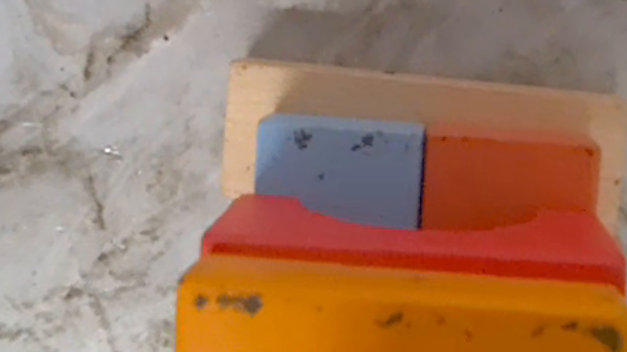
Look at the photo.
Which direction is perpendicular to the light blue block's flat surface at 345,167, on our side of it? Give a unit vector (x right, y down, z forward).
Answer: [-0.14, 0.05, -0.99]
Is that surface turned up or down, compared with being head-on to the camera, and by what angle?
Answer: 2 degrees down
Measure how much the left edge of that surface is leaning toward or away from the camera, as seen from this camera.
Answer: 6 degrees away from the camera
